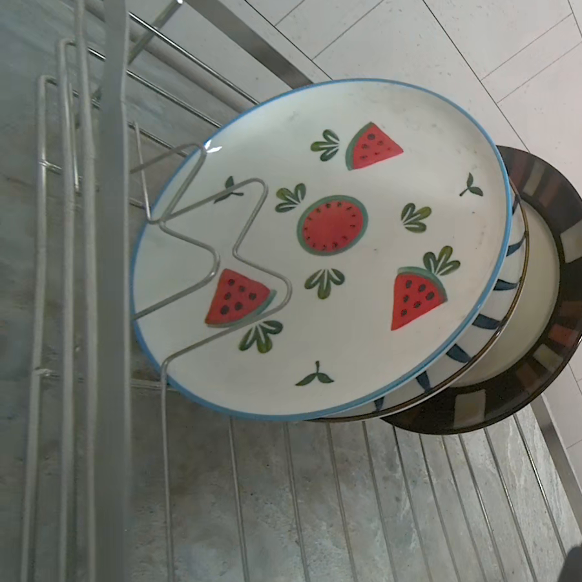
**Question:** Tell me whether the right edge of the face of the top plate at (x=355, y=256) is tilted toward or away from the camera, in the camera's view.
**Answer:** toward

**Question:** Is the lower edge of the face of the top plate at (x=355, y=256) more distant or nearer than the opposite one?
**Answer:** nearer

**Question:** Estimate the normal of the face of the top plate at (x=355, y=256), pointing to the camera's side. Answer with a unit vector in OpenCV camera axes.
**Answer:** x=-0.51, y=-0.43, z=-0.74

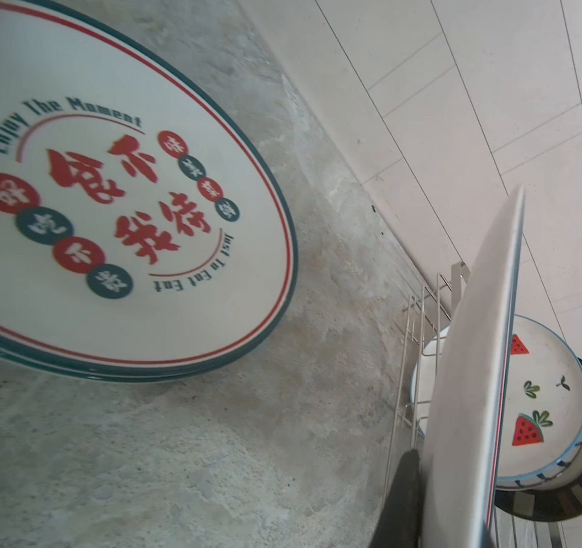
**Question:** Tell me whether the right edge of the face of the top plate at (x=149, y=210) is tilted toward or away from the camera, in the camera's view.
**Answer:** away

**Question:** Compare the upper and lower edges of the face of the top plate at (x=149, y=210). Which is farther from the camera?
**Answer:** the upper edge

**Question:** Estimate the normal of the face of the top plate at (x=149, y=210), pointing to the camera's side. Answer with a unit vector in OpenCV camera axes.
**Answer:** x=0.64, y=-0.35, z=-0.68

